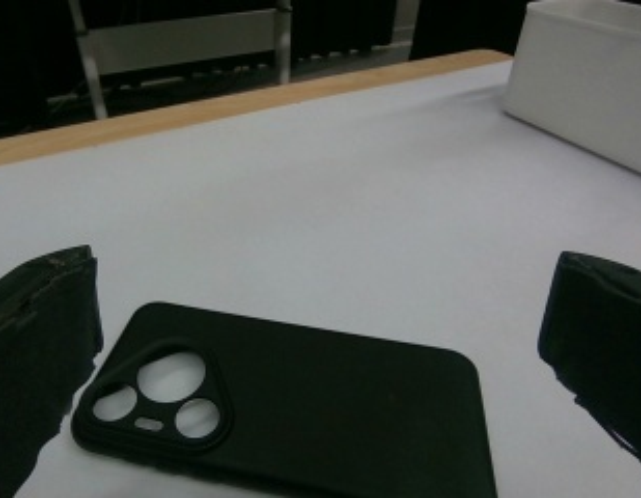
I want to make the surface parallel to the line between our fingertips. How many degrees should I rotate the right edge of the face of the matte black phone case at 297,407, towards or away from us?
turn it towards us by 1 degree
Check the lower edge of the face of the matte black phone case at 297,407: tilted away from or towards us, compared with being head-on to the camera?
towards
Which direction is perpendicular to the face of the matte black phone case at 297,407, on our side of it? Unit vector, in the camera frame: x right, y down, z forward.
x=0.08, y=-0.76, z=-0.64
